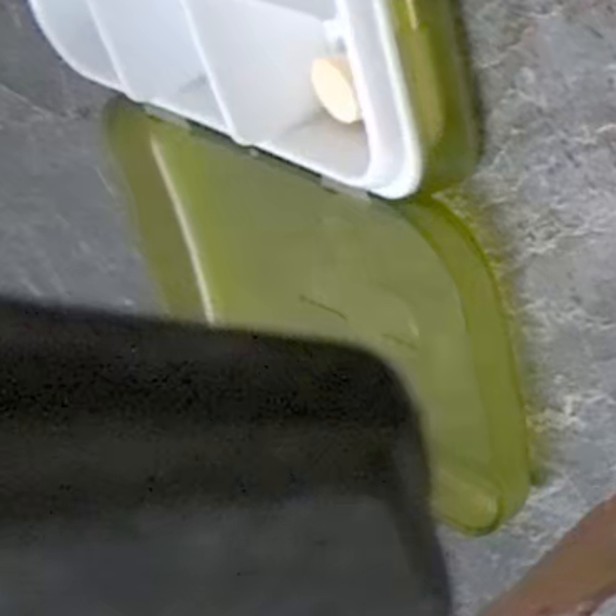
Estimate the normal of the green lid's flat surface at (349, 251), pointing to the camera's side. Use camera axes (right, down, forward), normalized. (-0.84, 0.40, -0.36)
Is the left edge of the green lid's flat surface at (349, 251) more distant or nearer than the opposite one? More distant
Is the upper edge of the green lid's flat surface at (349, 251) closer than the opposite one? Yes
